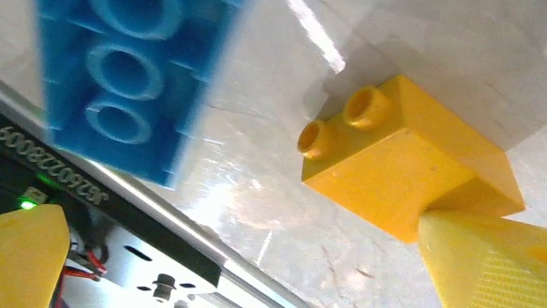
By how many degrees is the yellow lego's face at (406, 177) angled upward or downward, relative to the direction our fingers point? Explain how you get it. Normal (right, down, forward): x=-0.11, y=0.80, z=-0.59
Fingers: x=-0.07, y=-0.60, z=0.80
Result: Downward by 17°
